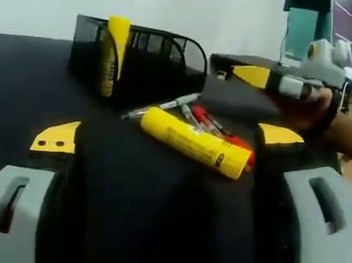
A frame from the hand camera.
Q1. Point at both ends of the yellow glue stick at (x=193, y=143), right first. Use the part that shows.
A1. (x=245, y=167) and (x=143, y=115)

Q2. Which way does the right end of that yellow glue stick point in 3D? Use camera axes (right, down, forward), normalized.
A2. (0.80, 0.46, -0.39)

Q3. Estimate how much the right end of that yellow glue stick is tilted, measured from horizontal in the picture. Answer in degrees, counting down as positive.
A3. 27

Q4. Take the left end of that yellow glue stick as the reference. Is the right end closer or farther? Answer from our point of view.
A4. closer

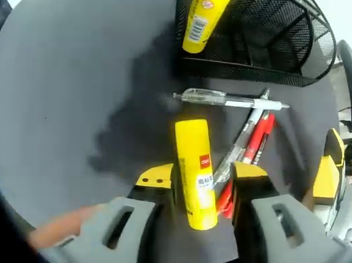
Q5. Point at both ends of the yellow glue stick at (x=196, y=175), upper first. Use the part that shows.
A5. (x=192, y=119) and (x=202, y=230)

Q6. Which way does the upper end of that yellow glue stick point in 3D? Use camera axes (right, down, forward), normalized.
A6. (-0.06, -1.00, -0.01)

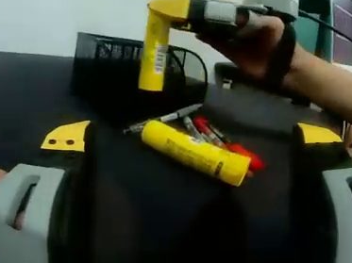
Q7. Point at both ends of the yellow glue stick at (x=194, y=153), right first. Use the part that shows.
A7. (x=246, y=174) and (x=144, y=127)

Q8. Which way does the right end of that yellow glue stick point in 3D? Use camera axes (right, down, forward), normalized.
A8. (0.80, 0.40, -0.45)

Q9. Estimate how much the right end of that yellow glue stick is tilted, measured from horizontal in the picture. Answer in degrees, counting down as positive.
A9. 25

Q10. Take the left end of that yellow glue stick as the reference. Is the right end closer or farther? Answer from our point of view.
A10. closer

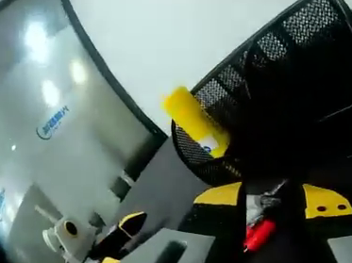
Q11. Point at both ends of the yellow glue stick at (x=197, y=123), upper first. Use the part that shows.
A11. (x=170, y=93) and (x=226, y=151)

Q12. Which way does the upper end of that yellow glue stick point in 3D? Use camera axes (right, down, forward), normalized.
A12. (-0.71, -0.69, -0.11)

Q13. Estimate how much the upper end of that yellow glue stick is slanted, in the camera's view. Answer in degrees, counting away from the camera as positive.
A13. -9

